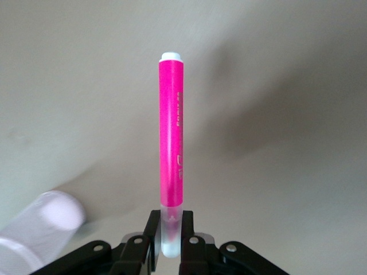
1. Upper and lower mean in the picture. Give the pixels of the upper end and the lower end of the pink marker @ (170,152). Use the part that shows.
(170,52) and (171,257)
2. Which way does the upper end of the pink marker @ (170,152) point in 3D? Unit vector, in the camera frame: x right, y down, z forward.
[0.01, -0.98, -0.22]
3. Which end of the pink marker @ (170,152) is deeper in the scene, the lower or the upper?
Lower
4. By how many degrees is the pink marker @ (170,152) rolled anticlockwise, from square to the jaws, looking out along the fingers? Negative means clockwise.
-2
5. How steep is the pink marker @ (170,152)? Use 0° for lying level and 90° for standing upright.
13 degrees
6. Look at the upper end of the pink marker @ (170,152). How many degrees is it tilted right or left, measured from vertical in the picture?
0 degrees
